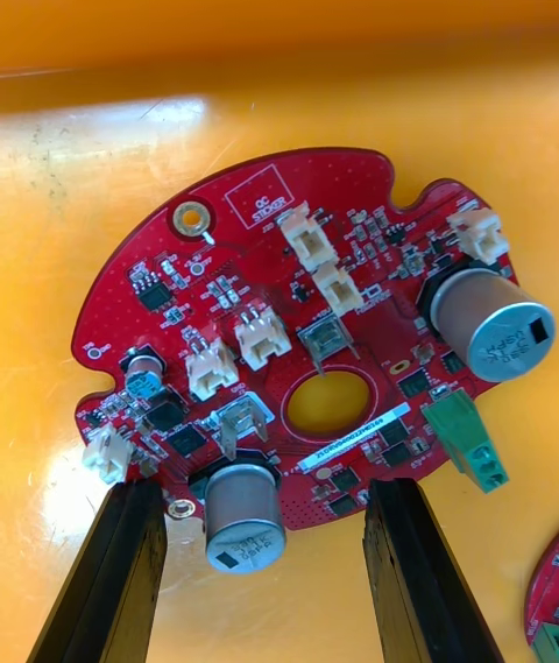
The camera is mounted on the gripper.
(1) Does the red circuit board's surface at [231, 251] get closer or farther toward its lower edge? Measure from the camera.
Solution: farther
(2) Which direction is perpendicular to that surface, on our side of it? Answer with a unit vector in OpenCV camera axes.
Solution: [0.15, 0.52, -0.84]
